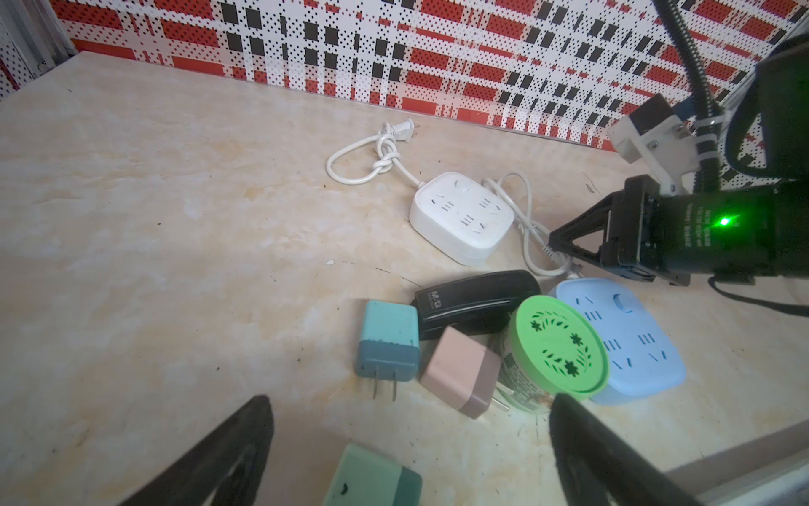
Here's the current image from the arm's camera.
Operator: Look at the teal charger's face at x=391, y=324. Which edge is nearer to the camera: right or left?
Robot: Left.
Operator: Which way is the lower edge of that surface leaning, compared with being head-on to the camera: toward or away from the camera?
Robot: Toward.
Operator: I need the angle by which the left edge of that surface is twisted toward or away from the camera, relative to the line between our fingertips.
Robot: 12 degrees toward.
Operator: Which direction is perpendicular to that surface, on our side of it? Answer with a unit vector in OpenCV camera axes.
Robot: [0.20, -0.68, -0.71]
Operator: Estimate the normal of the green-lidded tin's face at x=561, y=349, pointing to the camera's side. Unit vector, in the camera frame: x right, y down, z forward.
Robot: [0.23, -0.64, -0.73]
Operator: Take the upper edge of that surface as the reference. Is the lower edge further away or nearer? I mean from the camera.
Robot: Nearer.
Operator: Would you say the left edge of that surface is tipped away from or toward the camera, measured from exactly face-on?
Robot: Toward.
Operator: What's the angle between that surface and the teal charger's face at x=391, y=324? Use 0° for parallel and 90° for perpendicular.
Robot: 3 degrees.
